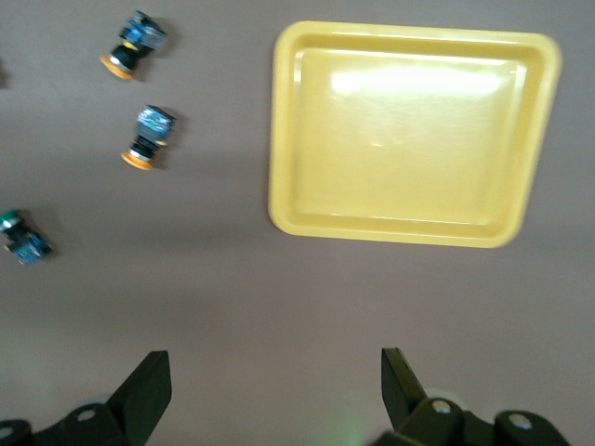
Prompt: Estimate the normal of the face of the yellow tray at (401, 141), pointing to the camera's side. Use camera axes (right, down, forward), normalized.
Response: [-0.06, 0.30, -0.95]

